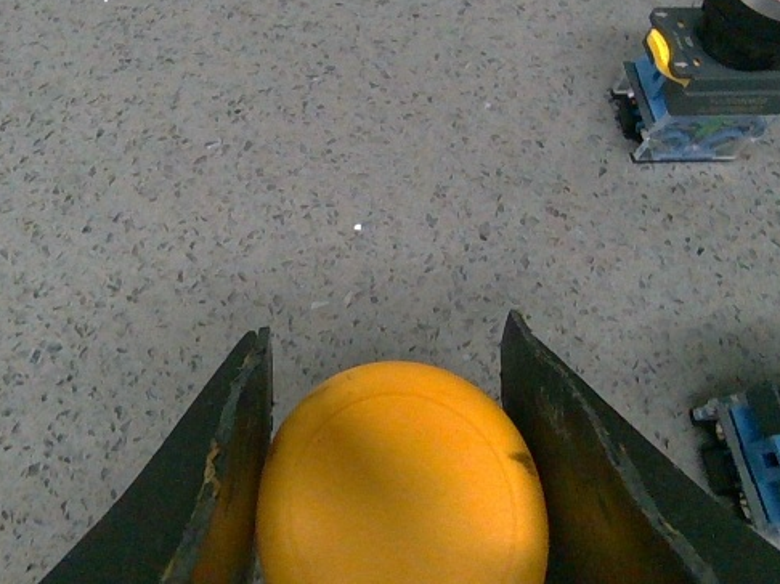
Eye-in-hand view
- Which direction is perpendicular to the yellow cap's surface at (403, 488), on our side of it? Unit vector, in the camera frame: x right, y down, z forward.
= [0.02, -0.41, -0.91]
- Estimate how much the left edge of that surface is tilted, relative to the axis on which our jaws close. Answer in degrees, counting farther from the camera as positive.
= 6
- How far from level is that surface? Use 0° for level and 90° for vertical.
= 5°
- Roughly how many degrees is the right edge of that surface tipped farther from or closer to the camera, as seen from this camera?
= farther from the camera by 2°
